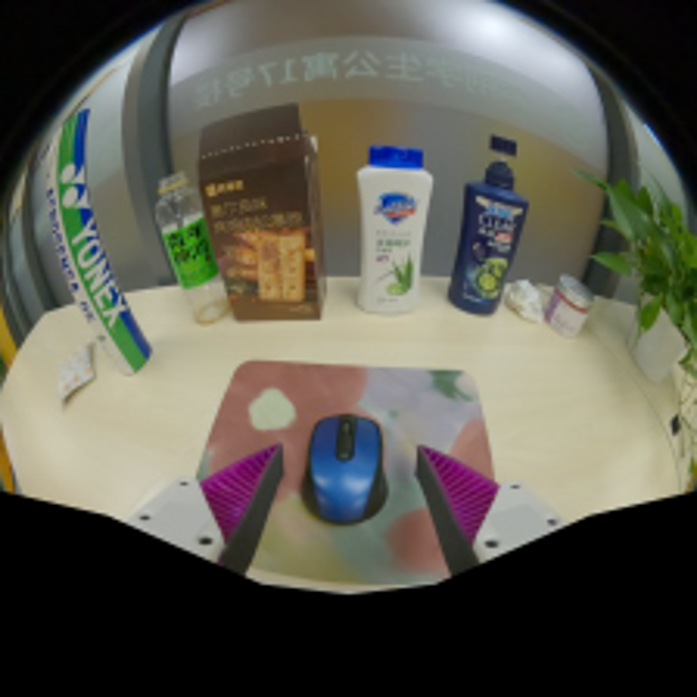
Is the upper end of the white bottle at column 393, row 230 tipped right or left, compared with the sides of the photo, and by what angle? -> right by 3°
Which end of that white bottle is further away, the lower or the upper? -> the lower end
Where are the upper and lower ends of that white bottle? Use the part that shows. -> column 397, row 148 and column 387, row 314
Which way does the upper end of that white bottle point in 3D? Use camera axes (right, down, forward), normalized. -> (-0.02, -0.72, -0.69)
